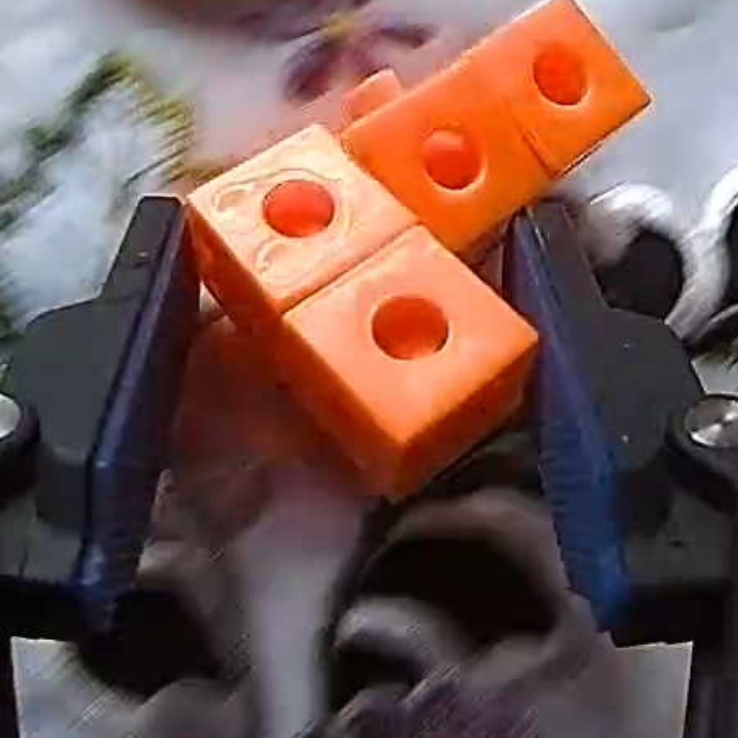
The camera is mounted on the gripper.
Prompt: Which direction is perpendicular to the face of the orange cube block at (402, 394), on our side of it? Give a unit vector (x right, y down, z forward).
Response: (-0.01, -0.38, -0.92)

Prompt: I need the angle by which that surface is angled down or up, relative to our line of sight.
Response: 21 deg up.

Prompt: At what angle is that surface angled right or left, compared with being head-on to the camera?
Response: 1 deg right.

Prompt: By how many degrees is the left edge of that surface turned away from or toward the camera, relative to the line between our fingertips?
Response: 2 deg away from the camera.

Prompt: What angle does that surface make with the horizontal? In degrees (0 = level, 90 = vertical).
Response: 14 deg.

